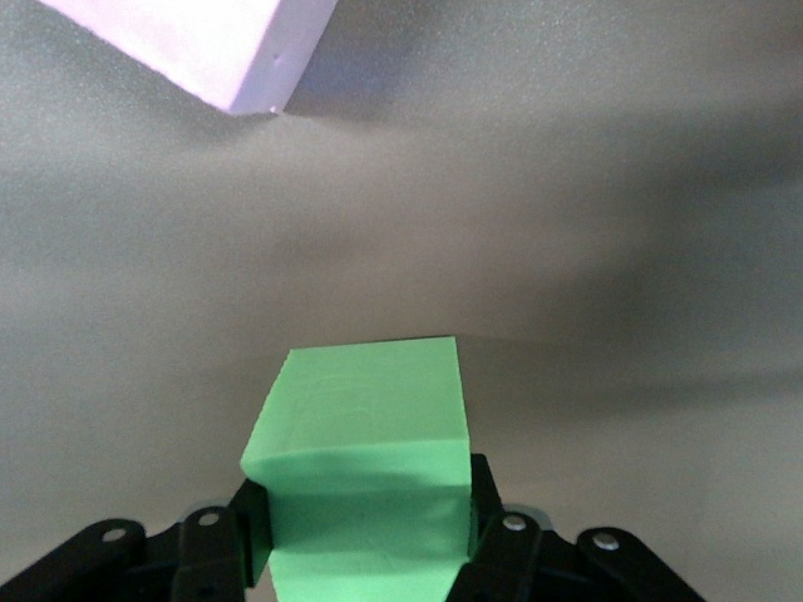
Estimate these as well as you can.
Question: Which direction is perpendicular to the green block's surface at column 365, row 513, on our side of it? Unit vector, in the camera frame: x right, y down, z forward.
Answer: (-0.03, 0.36, -0.93)

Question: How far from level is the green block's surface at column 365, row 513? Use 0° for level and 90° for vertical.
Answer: 4 deg.

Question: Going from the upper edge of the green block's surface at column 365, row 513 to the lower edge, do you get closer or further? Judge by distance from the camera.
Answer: Further.

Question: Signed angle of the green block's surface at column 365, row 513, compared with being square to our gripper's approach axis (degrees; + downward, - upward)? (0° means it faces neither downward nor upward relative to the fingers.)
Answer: 17

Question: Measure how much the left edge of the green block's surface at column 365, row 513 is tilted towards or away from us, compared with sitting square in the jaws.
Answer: 2 deg away from us.

